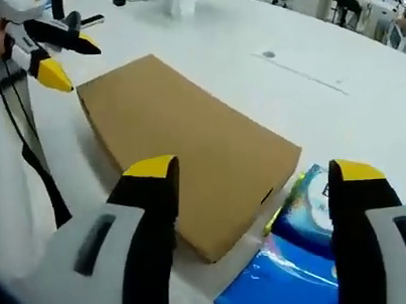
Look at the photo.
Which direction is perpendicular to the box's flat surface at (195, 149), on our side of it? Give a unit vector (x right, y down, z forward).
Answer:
(-0.02, -0.58, -0.81)
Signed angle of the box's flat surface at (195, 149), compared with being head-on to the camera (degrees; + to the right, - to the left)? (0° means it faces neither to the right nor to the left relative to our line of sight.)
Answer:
-3
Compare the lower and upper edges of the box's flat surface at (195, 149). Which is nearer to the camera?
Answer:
The lower edge.
